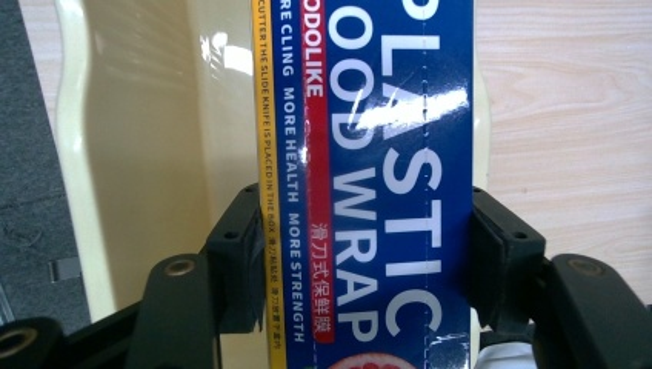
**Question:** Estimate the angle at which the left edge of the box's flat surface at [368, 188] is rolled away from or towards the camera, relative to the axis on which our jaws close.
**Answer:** towards the camera by 4 deg

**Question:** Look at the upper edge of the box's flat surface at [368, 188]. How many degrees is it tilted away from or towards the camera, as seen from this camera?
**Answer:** towards the camera by 5 deg

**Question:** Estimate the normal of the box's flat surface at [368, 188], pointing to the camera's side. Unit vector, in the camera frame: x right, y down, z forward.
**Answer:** x=0.07, y=0.07, z=-1.00

